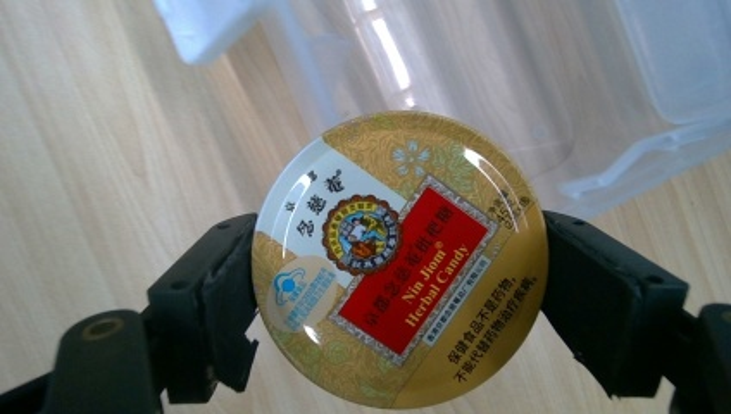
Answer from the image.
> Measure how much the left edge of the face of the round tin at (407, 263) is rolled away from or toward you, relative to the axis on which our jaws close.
1 degree toward
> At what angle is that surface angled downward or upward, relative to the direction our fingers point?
13 degrees up
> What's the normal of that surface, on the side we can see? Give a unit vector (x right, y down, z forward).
[0.02, 0.06, -1.00]
